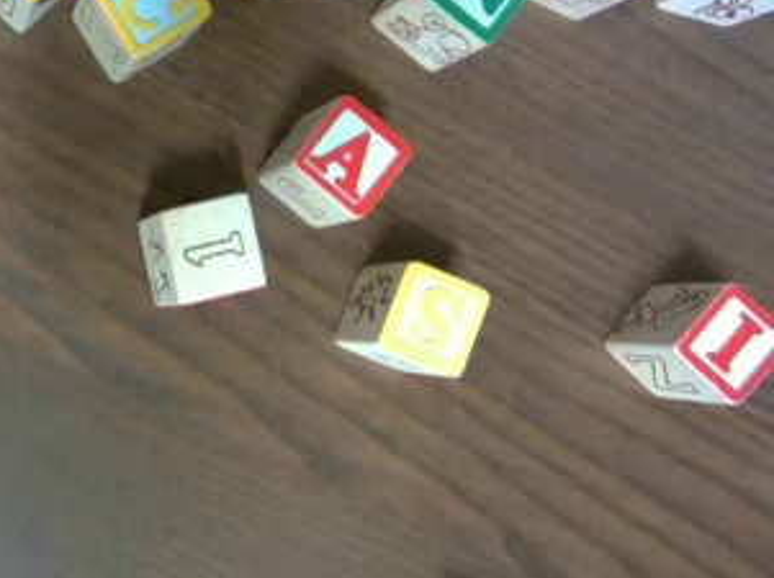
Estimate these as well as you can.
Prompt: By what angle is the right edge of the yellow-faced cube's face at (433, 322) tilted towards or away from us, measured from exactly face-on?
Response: Away by 32°.

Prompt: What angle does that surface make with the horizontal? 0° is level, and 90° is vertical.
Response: 1°.

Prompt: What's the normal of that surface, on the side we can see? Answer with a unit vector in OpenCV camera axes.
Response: [0.49, -0.01, -0.87]

